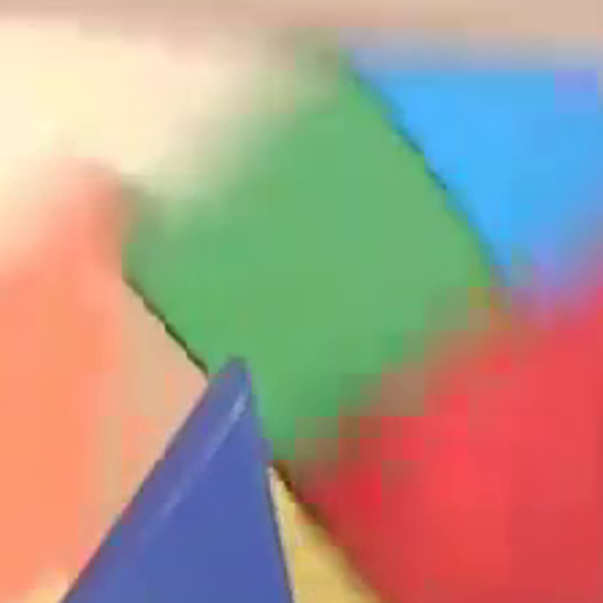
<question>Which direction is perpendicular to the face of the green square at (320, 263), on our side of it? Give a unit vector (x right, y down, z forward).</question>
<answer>(0.21, 0.27, -0.94)</answer>
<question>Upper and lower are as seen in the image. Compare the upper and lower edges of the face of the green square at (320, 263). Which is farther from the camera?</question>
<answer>lower</answer>
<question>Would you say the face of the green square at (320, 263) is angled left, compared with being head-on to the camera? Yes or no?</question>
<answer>no</answer>
